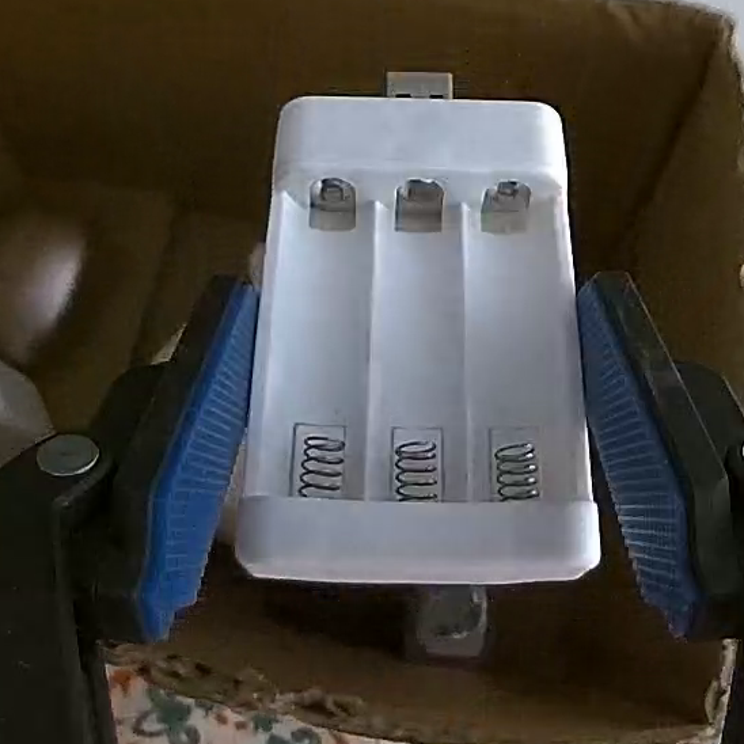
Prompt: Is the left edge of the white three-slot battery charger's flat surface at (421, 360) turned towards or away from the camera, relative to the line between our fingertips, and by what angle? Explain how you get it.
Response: Normal (right, down, forward): x=-0.02, y=-0.39, z=-0.92
Line between the fingertips: x=1.00, y=0.01, z=-0.05
Result: 1 degree towards

